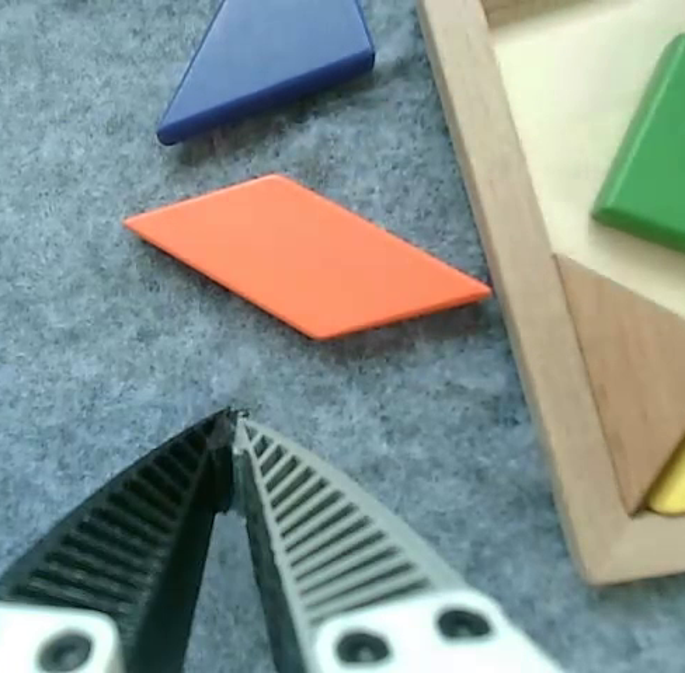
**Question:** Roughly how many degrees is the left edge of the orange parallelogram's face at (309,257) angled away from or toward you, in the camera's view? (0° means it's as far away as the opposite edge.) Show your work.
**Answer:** Normal (right, down, forward): (-0.03, -0.04, -1.00)
Result: 5 deg away from me

